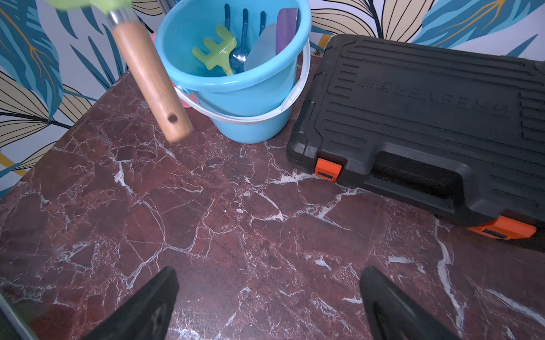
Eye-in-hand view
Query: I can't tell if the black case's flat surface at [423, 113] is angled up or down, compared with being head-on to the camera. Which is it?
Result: Up.
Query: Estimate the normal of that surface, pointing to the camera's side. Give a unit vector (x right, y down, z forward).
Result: [-0.10, -0.41, -0.91]
